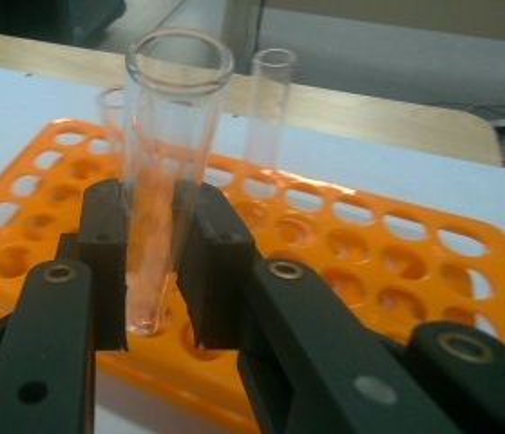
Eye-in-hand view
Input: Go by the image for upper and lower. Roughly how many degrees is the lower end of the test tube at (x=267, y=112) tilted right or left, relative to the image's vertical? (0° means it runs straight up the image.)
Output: Left by 8 deg
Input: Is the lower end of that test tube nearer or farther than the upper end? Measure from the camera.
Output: Farther
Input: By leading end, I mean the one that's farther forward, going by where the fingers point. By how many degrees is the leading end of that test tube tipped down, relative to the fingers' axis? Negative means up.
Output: 57
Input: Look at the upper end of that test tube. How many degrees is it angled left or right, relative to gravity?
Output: Left by 6 deg
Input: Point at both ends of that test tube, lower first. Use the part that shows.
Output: (x=258, y=171) and (x=275, y=49)
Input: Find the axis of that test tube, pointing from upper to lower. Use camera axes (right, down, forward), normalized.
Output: x=-0.08, y=0.62, z=0.78
